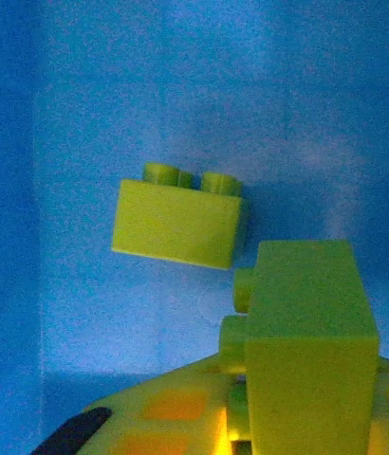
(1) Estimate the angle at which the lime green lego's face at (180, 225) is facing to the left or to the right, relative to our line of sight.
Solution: 11 degrees left
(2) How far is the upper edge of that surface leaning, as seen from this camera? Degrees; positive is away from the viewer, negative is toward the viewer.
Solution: -6
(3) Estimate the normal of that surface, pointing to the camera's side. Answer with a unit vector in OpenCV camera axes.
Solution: (-0.16, 0.11, -0.98)
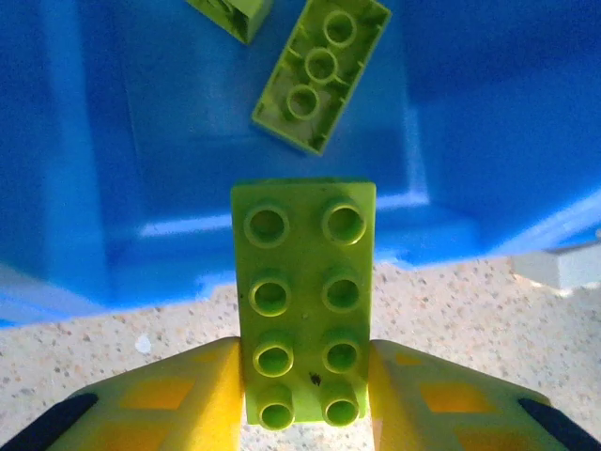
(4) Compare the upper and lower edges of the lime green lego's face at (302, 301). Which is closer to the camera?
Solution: upper
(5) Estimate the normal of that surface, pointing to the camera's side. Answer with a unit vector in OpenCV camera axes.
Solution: (0.04, 0.23, -0.97)
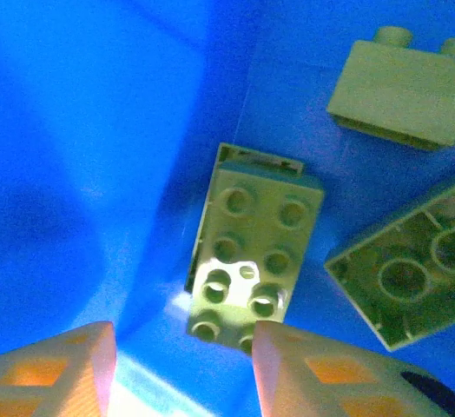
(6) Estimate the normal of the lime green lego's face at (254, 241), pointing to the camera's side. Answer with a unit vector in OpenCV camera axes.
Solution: (-0.16, 0.18, -0.97)
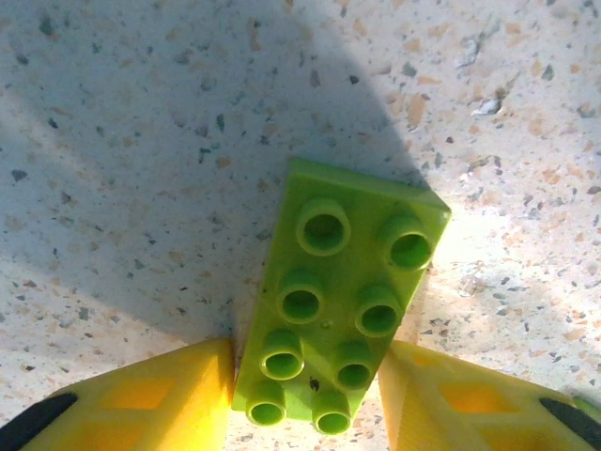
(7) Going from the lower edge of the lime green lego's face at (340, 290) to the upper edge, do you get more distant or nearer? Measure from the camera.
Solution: nearer
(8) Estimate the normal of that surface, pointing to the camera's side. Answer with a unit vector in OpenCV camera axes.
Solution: (-0.01, 0.45, -0.89)
